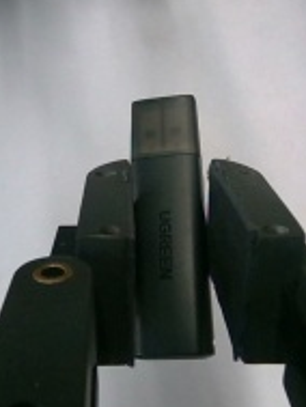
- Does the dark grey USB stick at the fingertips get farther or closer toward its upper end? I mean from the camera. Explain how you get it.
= Ends: upper (160,97); lower (178,357)
Axis, lower to upper (right, down, forward): [-0.06, -0.95, 0.30]
Result: farther
